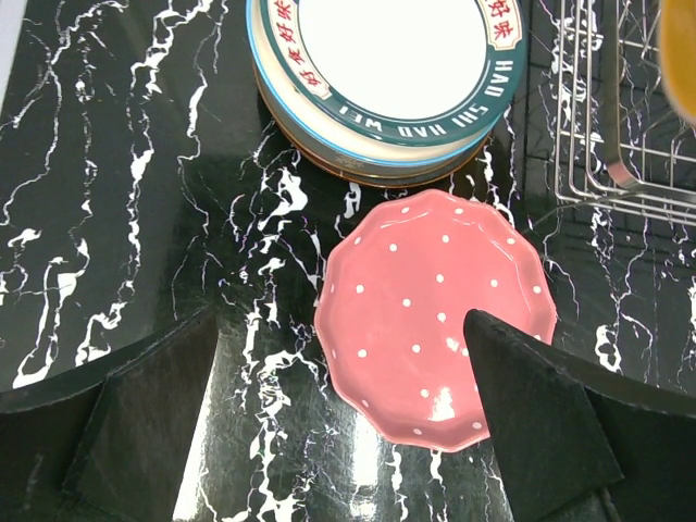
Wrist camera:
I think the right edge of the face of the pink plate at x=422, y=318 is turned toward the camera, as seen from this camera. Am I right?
no
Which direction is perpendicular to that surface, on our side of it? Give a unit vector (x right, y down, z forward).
x=0.21, y=-0.14, z=-0.97
